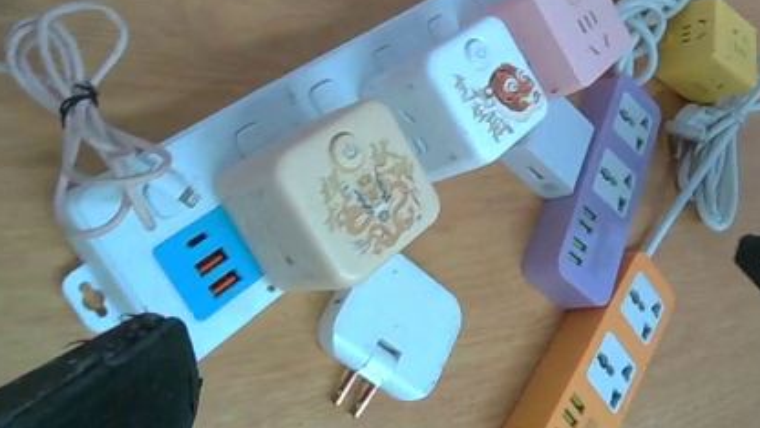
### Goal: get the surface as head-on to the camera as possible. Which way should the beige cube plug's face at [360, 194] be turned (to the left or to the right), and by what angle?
turn it 30° left

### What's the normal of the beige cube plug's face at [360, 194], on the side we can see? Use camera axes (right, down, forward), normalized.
[0.52, -0.10, -0.85]

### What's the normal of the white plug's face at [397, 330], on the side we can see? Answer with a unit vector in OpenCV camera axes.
[0.52, -0.12, -0.85]

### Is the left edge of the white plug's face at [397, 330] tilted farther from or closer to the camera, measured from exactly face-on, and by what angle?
32° closer

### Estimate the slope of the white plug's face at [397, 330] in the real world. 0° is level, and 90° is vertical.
1°

